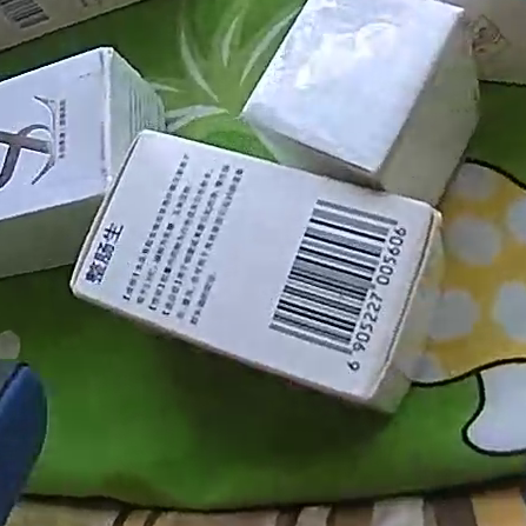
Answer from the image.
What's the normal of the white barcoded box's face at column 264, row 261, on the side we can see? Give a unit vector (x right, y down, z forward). (-0.28, -0.28, -0.92)
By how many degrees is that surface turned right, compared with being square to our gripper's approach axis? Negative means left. -18
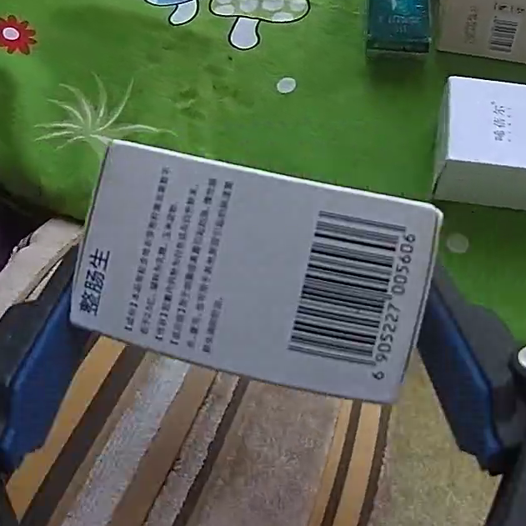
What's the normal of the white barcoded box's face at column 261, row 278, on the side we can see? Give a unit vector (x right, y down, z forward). (-0.11, -0.06, -0.99)
